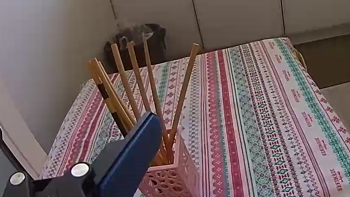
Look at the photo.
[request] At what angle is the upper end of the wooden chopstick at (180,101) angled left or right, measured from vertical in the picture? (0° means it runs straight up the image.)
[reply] 15 deg right
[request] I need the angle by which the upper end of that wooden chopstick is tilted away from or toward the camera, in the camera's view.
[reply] 15 deg toward
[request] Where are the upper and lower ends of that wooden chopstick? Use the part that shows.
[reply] (197,43) and (167,159)
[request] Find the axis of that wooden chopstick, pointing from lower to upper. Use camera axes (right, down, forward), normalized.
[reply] (0.26, -0.93, -0.25)
